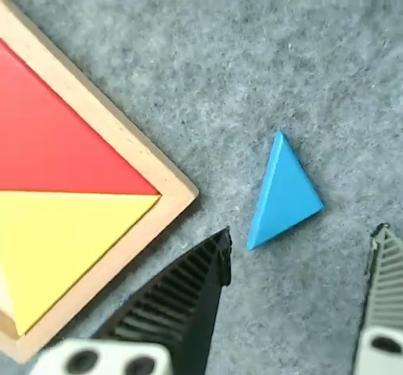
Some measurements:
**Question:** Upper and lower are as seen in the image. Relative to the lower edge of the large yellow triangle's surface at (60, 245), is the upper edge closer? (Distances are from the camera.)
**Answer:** Yes

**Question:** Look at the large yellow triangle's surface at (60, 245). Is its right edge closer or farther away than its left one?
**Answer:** Closer

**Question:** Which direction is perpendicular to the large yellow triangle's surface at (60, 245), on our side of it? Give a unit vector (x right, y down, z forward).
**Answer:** x=-0.19, y=0.29, z=-0.94

